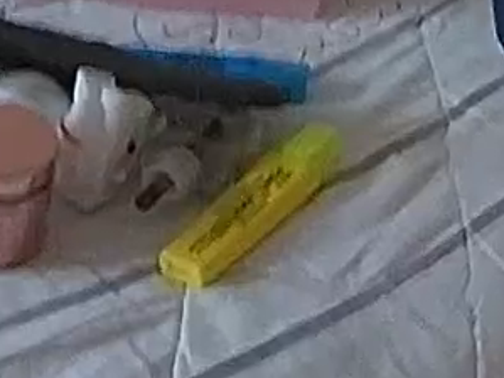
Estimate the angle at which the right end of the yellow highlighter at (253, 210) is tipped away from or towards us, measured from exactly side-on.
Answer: Away by 39°
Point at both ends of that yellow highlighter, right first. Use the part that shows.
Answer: (337, 132) and (167, 284)
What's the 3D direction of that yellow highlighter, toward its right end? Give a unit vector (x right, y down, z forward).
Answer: (0.57, -0.53, 0.63)
